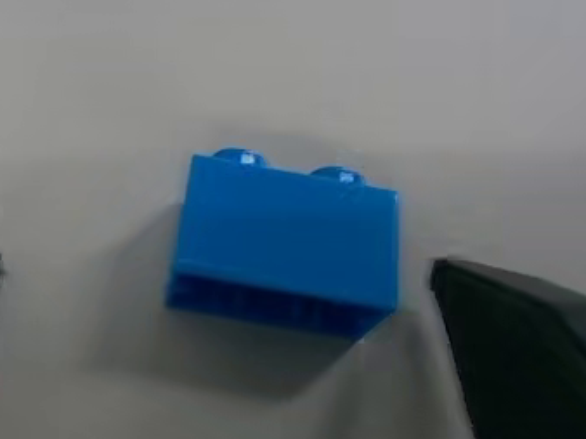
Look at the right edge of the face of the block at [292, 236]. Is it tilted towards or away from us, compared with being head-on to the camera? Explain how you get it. Normal (right, down, forward): x=0.20, y=-0.43, z=-0.88
Result: away from us
